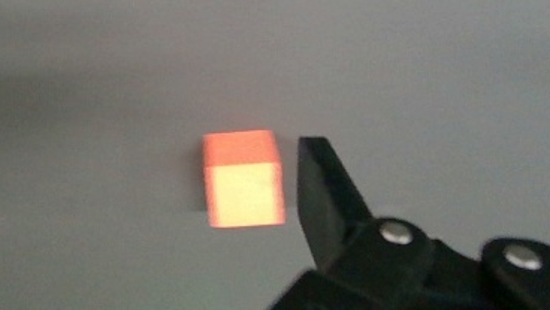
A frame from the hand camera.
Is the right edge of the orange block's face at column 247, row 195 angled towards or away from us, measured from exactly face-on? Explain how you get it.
Normal (right, down, forward): x=0.17, y=0.47, z=-0.86
Result: away
